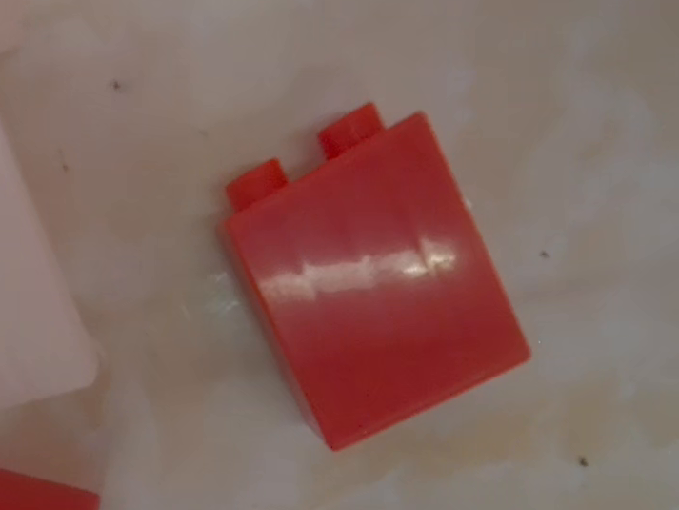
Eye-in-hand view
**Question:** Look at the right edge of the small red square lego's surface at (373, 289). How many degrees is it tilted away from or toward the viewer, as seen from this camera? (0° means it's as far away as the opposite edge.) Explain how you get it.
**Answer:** Normal (right, down, forward): (0.26, 0.01, -0.97)
Result: Away from the viewer by 17 degrees.

